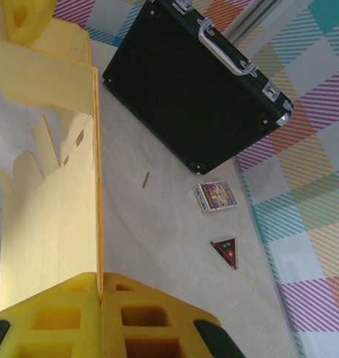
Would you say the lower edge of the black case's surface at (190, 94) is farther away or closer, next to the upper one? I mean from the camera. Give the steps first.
Normal (right, down, forward): x=-0.45, y=0.58, z=-0.68
Result: Farther away.
